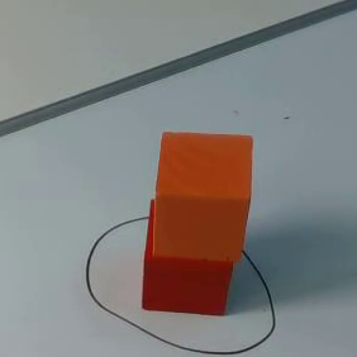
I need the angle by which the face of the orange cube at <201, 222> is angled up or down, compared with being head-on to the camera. 44° down
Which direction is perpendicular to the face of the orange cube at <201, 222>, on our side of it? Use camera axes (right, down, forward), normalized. (-0.06, 0.66, -0.75)
